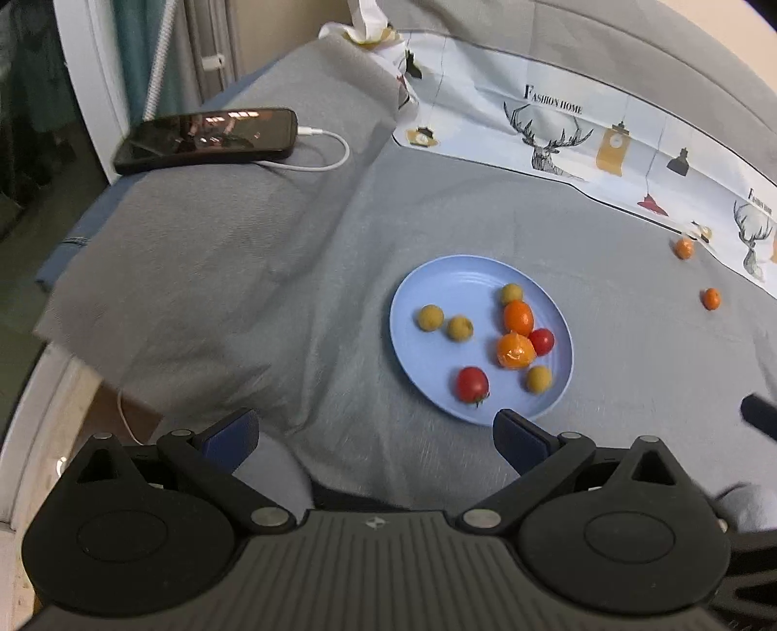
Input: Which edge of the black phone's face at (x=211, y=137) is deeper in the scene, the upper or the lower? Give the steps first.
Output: Normal (right, down, forward): (0.22, -0.48, -0.85)
Result: The upper edge
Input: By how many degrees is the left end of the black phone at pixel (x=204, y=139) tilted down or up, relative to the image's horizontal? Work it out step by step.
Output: Ends: left (x=112, y=154); right (x=298, y=132)
Result: 7° down
